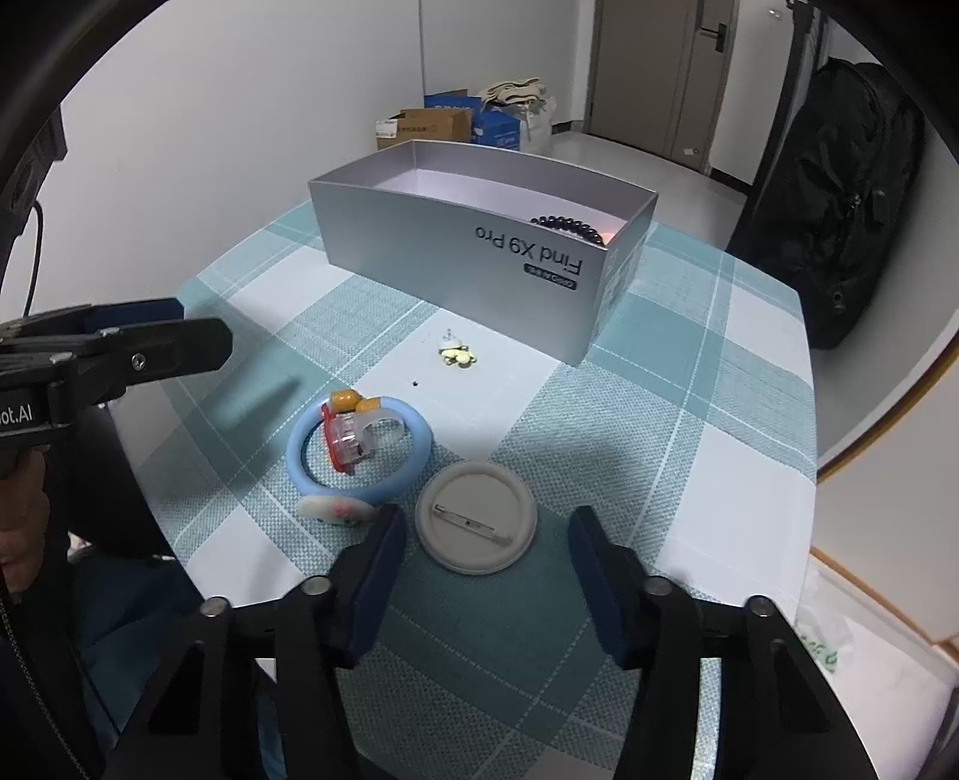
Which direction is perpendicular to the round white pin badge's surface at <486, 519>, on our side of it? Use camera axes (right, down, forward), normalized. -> x=-0.02, y=-0.64, z=-0.77
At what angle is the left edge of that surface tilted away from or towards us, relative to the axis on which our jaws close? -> 0 deg
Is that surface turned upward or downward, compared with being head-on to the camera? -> up
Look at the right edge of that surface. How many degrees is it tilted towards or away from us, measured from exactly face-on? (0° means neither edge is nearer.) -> 0 deg
